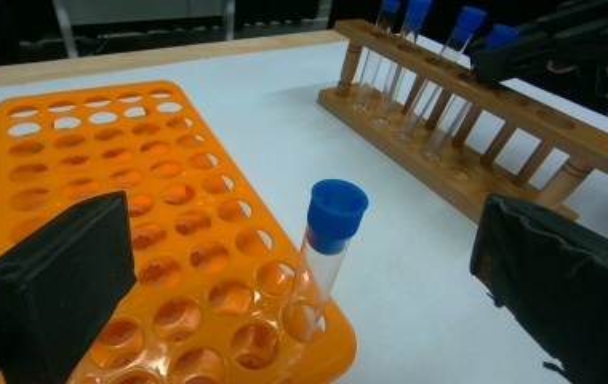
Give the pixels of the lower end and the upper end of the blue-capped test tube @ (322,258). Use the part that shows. (293,337) and (348,182)
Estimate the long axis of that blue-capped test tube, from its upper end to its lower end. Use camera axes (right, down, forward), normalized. (-0.19, 0.77, 0.61)
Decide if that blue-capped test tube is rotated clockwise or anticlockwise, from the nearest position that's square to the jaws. Clockwise
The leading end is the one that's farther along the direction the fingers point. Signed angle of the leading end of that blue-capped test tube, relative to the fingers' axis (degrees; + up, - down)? -68
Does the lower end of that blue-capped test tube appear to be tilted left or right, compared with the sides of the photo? Left
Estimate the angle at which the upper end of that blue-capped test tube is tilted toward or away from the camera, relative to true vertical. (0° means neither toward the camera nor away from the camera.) Away from the camera by 4°
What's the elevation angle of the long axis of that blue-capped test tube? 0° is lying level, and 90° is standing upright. 86°
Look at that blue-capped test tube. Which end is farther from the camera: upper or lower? The lower end
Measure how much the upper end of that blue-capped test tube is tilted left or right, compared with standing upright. 0°
